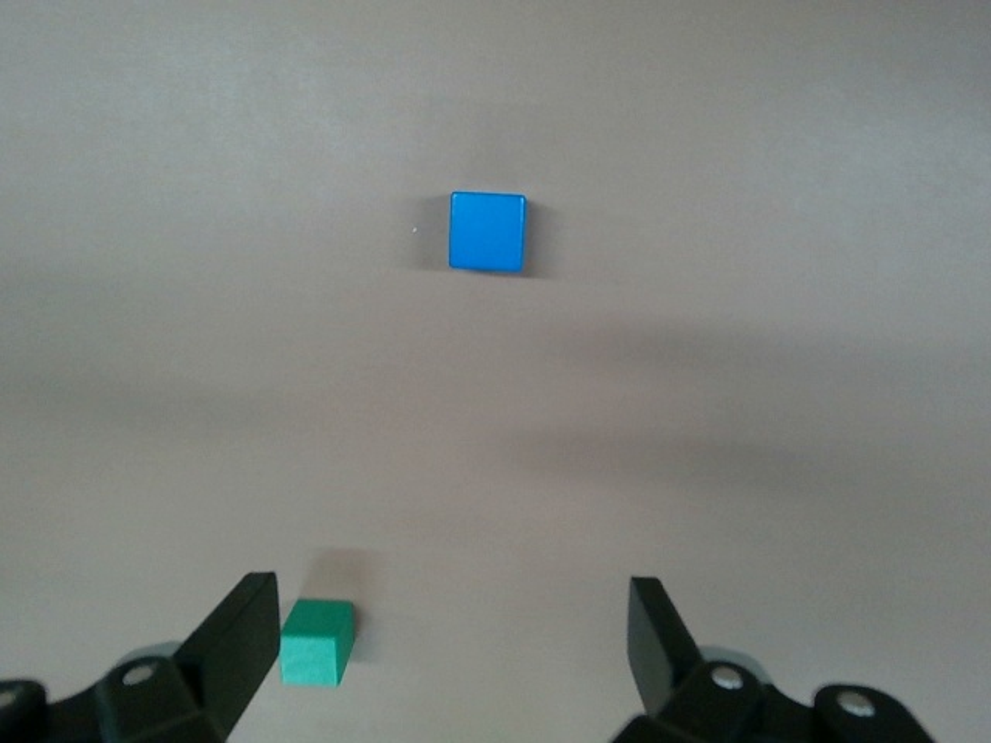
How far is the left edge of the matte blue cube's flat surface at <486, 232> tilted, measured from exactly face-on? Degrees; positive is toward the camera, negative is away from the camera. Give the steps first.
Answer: Normal (right, down, forward): x=0.00, y=0.26, z=-0.96
Result: -1
